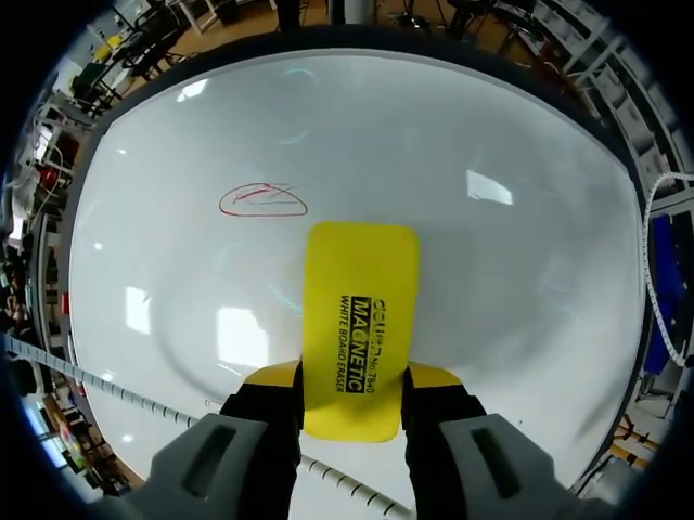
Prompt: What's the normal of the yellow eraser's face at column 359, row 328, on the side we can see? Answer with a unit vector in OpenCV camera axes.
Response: x=-0.03, y=-0.09, z=-1.00

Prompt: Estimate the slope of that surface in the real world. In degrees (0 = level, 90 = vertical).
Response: 1°

